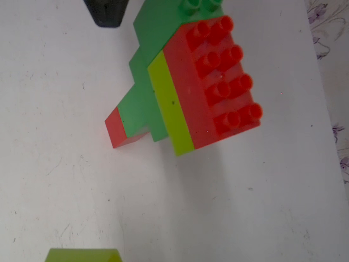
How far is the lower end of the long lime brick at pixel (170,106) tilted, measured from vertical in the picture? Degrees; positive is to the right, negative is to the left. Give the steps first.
Ends: lower (185,153); upper (153,56)
Result: 19
